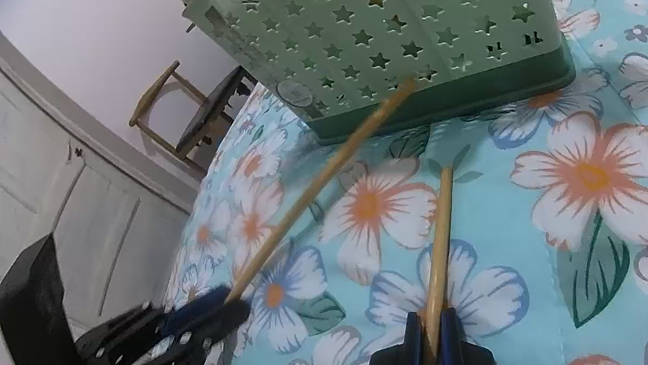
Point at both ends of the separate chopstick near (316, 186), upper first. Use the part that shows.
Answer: (414, 80) and (229, 302)
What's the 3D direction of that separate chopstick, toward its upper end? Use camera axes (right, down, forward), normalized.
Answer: [0.64, -0.74, -0.21]
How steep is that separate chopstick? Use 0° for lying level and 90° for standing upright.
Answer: 5°
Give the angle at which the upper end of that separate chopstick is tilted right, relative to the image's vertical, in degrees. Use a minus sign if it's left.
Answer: 40
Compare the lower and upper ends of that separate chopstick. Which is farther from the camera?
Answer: lower
